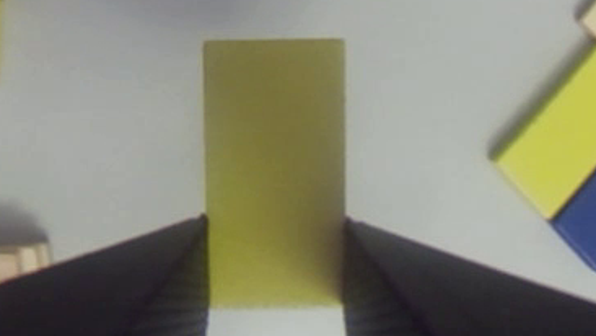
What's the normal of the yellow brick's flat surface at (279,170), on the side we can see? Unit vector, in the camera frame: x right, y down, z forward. x=0.04, y=0.18, z=-0.98
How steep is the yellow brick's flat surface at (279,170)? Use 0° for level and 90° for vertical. 6 deg
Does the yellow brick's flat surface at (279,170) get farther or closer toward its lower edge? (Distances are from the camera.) Farther
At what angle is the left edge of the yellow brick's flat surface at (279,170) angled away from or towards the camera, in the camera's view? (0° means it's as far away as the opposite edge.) 1 deg towards the camera
